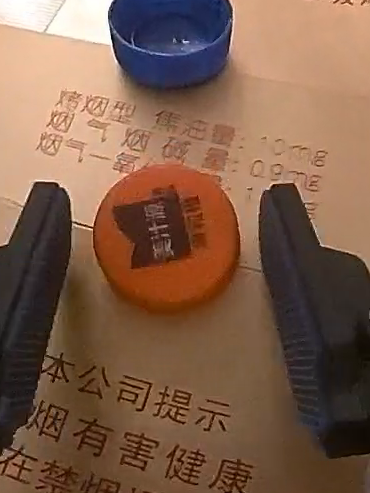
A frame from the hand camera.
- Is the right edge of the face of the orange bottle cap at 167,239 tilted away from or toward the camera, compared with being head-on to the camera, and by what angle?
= toward by 6°
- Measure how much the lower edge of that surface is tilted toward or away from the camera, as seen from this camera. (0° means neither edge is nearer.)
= toward by 14°
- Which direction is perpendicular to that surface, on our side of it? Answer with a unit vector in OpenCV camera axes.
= x=-0.07, y=-0.22, z=-0.97
